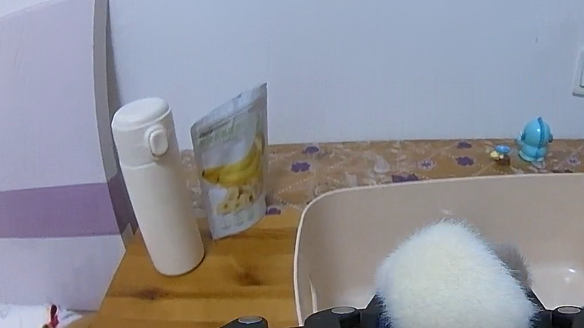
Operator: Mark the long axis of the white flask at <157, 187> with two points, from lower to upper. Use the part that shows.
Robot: <184, 273> and <138, 99>
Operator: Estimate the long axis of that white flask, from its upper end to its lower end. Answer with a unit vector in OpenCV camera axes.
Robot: x=0.07, y=0.87, z=0.48
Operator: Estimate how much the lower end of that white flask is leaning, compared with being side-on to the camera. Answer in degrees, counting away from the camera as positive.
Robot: 30
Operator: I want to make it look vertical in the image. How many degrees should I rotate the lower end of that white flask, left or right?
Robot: Turn it left by 15 deg
